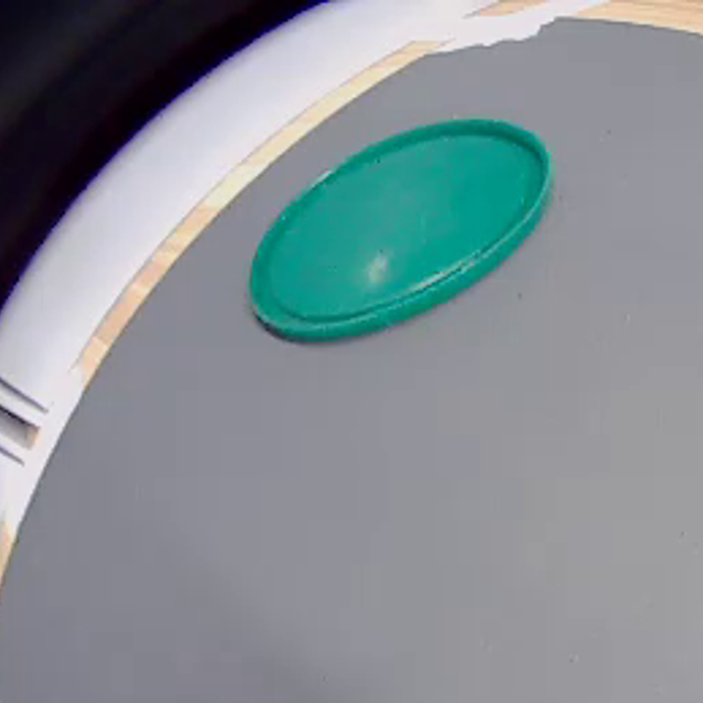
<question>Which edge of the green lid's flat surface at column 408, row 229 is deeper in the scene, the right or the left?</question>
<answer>The left edge</answer>
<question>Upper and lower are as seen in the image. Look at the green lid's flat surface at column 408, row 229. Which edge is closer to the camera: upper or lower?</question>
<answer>The lower edge</answer>
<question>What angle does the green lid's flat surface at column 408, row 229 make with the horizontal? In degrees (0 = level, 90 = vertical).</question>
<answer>1 deg</answer>
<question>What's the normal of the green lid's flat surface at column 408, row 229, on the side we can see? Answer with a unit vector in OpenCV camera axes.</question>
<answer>(-0.39, -0.50, -0.78)</answer>
